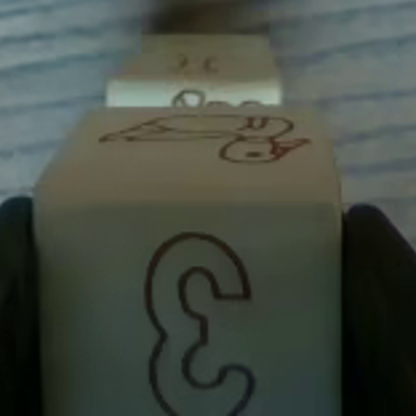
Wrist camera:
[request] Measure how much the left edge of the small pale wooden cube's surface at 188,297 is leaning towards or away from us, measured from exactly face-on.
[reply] 3 deg away
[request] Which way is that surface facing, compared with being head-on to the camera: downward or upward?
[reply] down
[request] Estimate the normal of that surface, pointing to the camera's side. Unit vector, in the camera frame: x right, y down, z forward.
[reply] (-0.03, 0.25, -0.97)
